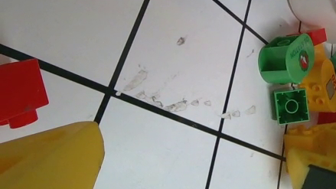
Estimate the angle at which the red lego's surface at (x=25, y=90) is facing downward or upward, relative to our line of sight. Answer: 1 degree downward
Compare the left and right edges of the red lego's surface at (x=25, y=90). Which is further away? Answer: the right edge
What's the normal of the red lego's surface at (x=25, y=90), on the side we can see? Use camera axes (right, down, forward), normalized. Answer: [0.60, 0.03, -0.80]
